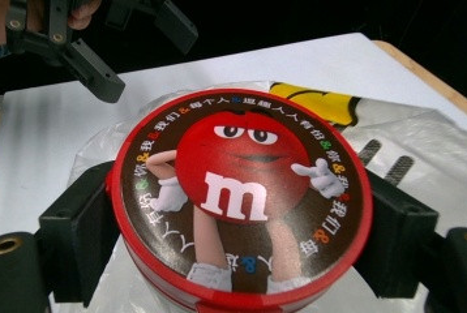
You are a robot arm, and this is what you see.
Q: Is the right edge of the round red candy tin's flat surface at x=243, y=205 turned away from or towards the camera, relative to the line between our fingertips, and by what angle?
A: 1 degree away from the camera
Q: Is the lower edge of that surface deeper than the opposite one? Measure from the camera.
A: No
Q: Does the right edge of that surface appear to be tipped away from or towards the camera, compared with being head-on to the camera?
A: Away from the camera
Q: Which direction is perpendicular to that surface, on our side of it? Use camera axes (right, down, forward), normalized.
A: [0.12, -0.61, -0.78]
